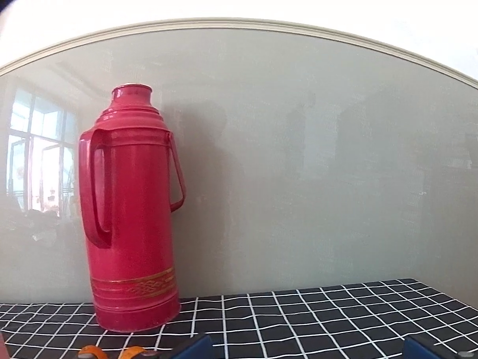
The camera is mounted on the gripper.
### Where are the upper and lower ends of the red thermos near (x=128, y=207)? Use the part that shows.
(x=136, y=83) and (x=141, y=330)

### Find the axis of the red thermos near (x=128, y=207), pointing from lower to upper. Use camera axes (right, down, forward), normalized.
[0.01, -1.00, 0.03]

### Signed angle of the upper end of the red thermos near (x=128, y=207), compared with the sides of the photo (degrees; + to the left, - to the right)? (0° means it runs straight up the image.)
1

